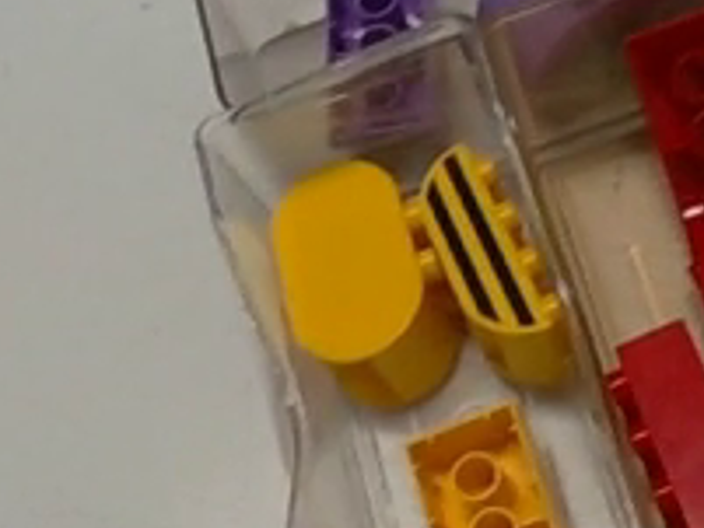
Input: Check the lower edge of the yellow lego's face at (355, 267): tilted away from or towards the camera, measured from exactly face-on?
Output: towards the camera
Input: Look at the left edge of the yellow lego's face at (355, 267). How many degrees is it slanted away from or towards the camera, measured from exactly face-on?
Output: away from the camera by 20 deg
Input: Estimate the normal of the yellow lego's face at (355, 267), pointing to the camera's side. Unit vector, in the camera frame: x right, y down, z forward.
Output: (-0.30, -0.45, -0.84)
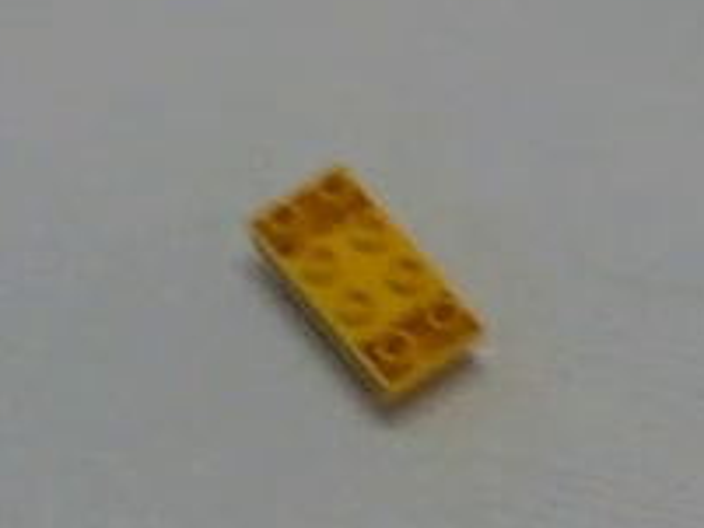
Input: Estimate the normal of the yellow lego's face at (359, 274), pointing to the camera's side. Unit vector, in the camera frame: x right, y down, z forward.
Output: (-0.14, -0.52, -0.84)
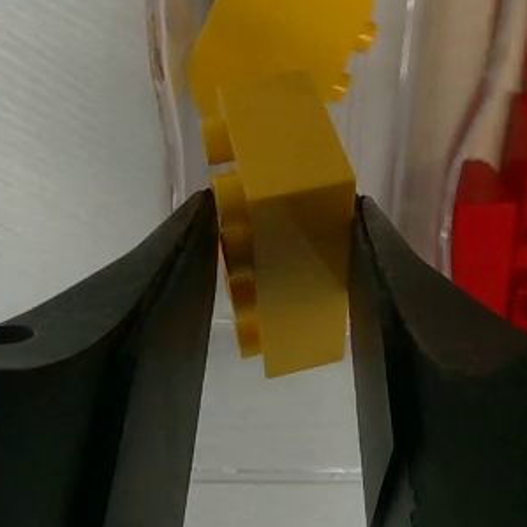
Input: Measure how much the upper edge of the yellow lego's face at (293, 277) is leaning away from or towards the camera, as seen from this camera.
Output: towards the camera by 50 deg
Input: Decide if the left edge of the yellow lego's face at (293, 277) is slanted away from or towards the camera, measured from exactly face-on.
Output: towards the camera
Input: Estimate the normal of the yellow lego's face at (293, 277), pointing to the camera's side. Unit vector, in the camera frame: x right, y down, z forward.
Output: (0.15, 0.74, -0.66)
